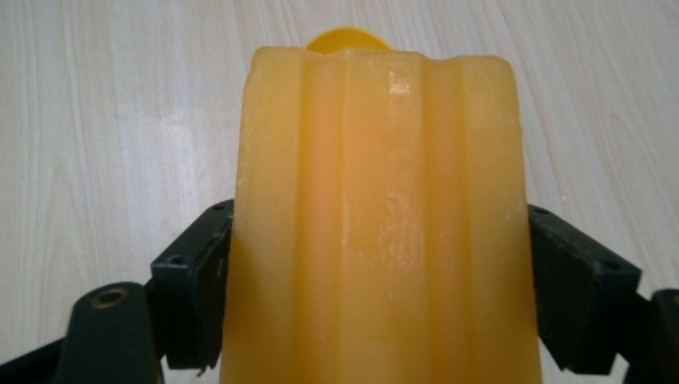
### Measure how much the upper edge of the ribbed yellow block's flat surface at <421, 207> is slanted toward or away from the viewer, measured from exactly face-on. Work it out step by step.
Normal (right, down, forward): x=0.00, y=-0.17, z=-0.98
Result: Away by 8°.

